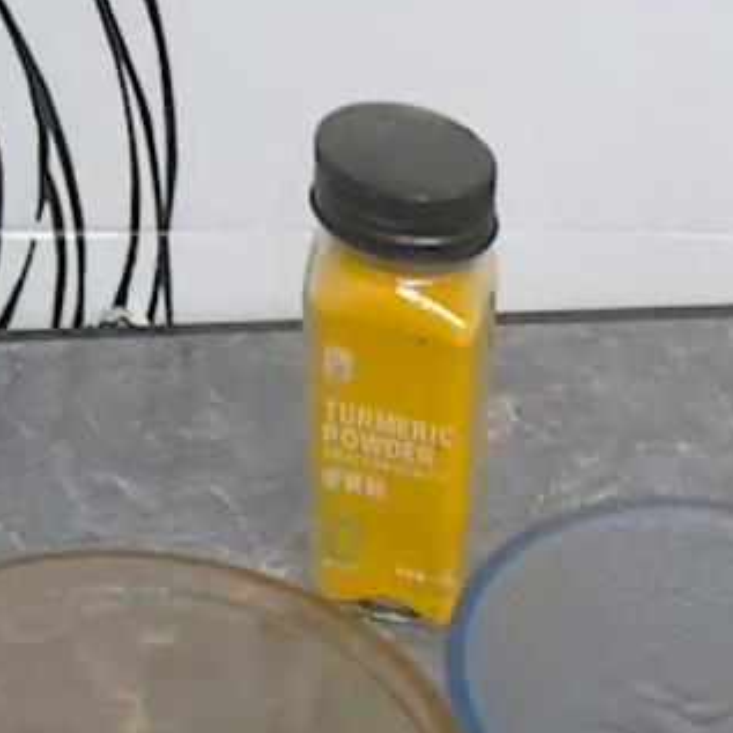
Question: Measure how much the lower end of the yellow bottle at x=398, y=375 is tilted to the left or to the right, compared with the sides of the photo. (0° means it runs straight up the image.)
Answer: To the left by 1 degree

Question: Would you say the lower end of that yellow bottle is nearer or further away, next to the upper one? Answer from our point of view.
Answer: Further away

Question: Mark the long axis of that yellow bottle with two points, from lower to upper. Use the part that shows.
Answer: x=392, y=615 and x=405, y=104

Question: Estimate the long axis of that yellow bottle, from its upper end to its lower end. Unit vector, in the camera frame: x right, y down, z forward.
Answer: (-0.06, 0.90, 0.44)

